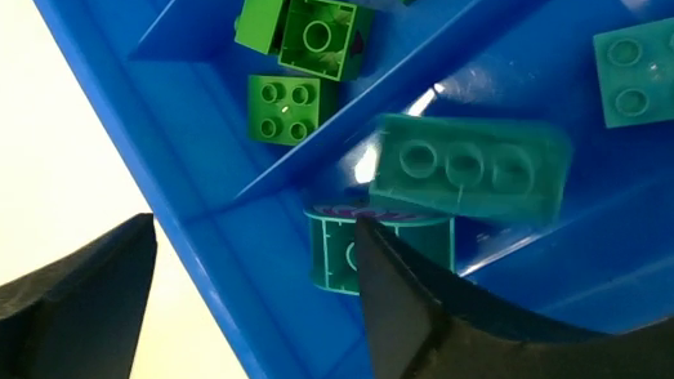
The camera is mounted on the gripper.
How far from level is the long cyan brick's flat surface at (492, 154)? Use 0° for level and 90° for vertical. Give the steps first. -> Normal (right, down, forward): x=-0.33, y=0.09, z=-0.94
Up: x=-0.44, y=0.20, z=-0.88
Result: 10°
